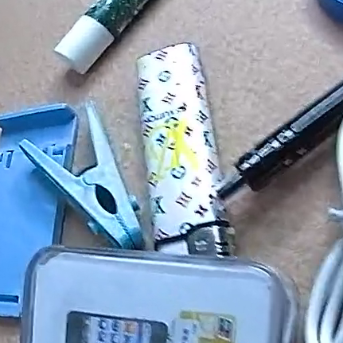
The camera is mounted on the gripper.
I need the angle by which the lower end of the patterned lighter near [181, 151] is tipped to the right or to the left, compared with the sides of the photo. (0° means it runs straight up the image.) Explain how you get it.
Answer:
Ends: lower [191, 258]; upper [171, 44]
Result: 5 degrees right
